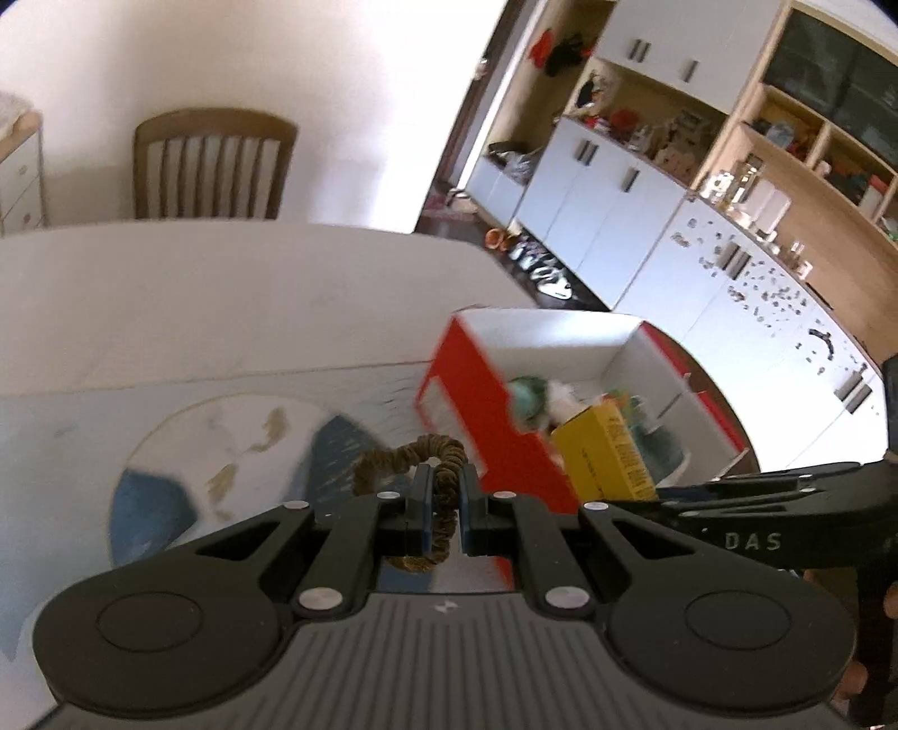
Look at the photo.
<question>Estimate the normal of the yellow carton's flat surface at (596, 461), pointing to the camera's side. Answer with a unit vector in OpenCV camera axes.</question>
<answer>(-0.75, -0.13, -0.65)</answer>
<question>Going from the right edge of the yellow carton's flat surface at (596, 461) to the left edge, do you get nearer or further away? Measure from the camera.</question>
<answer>Further away.</answer>
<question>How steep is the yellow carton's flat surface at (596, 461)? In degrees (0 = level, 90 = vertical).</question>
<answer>77 deg.</answer>
